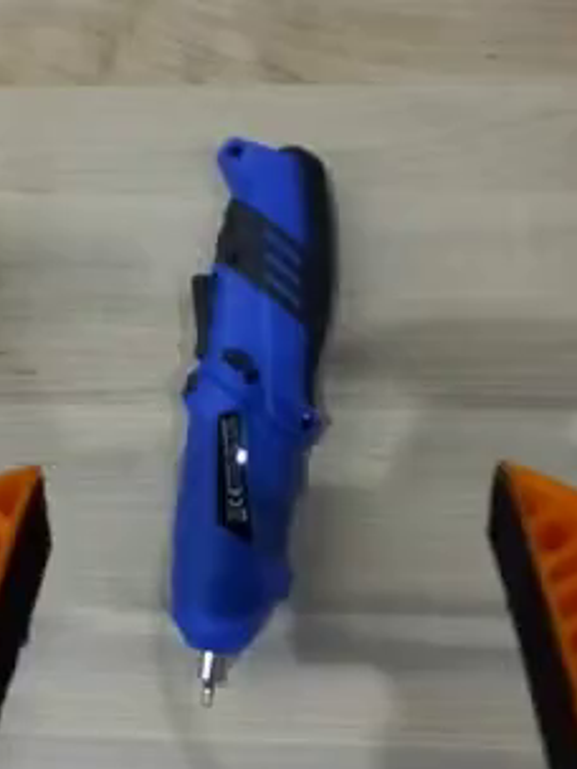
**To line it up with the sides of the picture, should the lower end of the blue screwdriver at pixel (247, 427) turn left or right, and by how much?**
turn it right by 9 degrees

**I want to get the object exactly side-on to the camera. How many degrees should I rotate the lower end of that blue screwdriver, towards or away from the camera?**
turn it away from the camera by 2 degrees

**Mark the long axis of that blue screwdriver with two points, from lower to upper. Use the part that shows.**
(203, 704) and (292, 147)

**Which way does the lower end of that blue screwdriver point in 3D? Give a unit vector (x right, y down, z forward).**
[-0.15, 0.98, -0.09]

